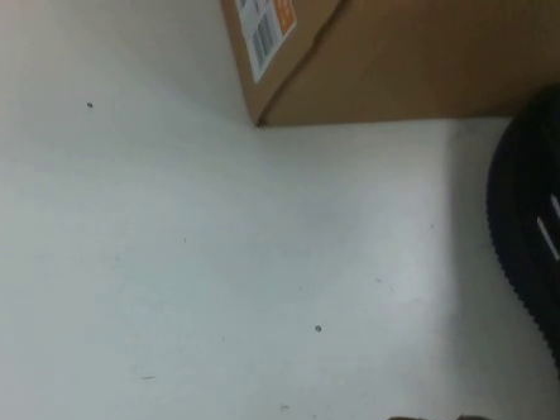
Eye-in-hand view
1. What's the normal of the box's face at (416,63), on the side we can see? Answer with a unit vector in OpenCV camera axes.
x=0.23, y=0.92, z=-0.32
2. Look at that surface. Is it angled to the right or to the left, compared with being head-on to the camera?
Right
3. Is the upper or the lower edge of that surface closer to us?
Upper
